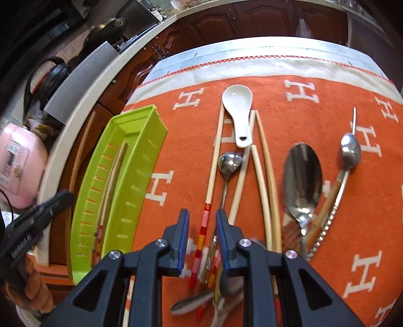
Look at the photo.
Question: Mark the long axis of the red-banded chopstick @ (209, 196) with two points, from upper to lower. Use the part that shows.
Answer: (223, 102) and (192, 288)

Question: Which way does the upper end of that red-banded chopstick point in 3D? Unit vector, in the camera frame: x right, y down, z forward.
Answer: x=0.18, y=-0.91, z=0.38

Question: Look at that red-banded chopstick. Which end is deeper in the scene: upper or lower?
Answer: upper

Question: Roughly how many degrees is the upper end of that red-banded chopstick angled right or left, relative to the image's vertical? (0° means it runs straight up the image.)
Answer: 10° right

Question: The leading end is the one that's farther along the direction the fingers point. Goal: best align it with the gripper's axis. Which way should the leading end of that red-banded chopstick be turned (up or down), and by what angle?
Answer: turn it 56° down

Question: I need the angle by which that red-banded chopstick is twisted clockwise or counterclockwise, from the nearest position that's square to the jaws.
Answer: 12° clockwise

